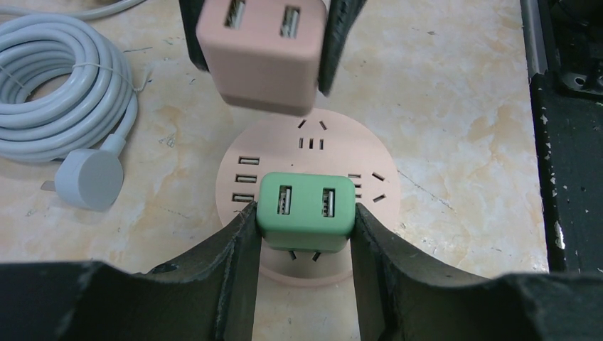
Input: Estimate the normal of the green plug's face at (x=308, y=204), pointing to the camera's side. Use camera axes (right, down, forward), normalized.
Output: x=-0.01, y=-0.39, z=-0.92
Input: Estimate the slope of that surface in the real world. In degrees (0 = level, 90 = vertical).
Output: 3 deg
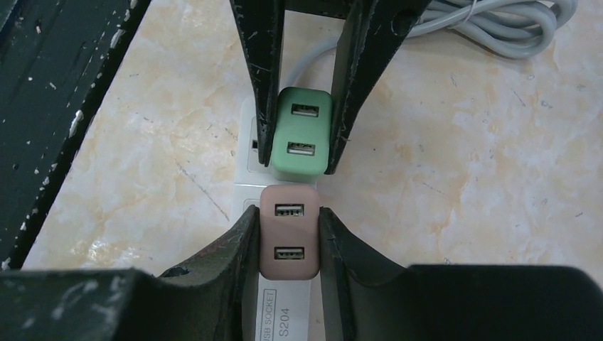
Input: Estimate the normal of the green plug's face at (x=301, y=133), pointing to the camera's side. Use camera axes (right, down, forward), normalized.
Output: x=0.08, y=-0.11, z=-0.99
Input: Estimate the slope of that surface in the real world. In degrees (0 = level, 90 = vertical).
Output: 3 deg
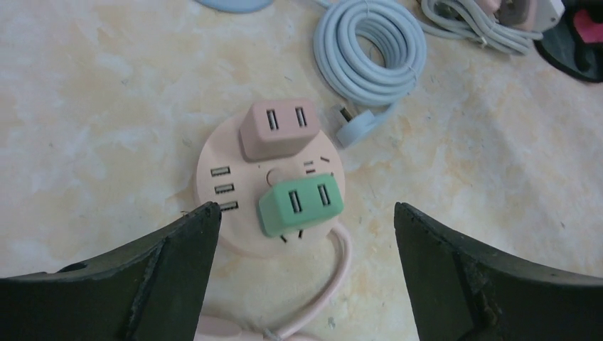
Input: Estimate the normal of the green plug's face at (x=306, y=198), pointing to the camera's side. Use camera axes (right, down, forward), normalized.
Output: x=0.33, y=-0.26, z=-0.91
